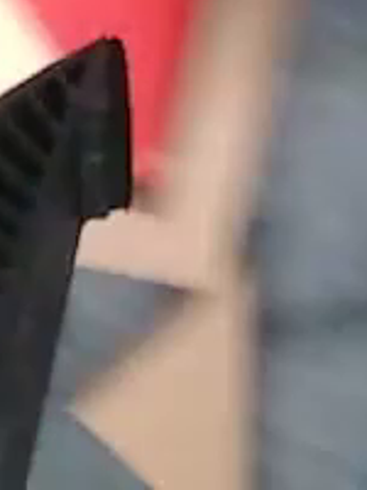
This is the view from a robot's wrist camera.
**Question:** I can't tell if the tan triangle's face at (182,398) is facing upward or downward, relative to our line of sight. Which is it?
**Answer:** downward

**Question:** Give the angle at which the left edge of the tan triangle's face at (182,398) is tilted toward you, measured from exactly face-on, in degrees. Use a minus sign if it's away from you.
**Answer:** 3

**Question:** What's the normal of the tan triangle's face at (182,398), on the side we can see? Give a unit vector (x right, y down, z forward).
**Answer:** [0.05, 0.47, -0.88]

